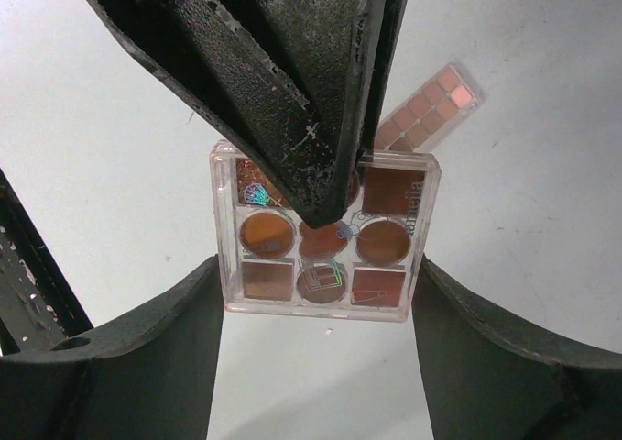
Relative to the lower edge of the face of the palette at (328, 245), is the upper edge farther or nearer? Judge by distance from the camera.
Nearer.
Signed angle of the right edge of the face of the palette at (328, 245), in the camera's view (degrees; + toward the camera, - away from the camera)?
2
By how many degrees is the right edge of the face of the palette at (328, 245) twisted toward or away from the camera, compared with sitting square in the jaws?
Toward by 3°.
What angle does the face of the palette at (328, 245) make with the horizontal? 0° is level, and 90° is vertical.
29°.
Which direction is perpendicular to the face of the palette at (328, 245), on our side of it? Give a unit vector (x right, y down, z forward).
(-0.07, 0.46, -0.88)
